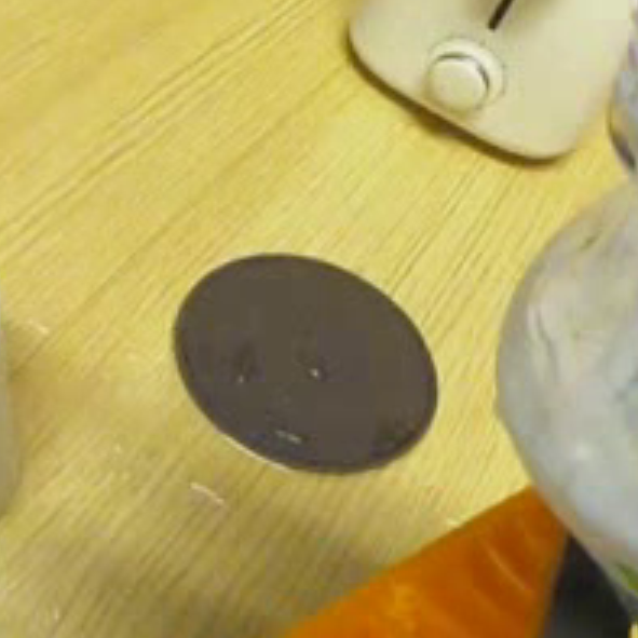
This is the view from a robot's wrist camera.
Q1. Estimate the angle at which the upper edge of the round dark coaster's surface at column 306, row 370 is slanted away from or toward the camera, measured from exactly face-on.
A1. 28° away from the camera

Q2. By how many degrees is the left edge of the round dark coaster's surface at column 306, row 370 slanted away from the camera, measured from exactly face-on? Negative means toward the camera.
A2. -11

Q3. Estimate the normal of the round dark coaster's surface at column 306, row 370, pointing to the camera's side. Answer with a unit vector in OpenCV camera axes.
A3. (0.18, -0.50, -0.85)

